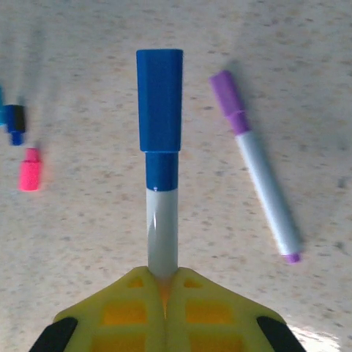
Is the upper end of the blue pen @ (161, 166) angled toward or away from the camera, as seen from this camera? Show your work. Ends: upper (158, 49); lower (165, 279)
Axis, lower to upper (right, down, forward): x=-0.01, y=-0.96, z=-0.27
Result: toward
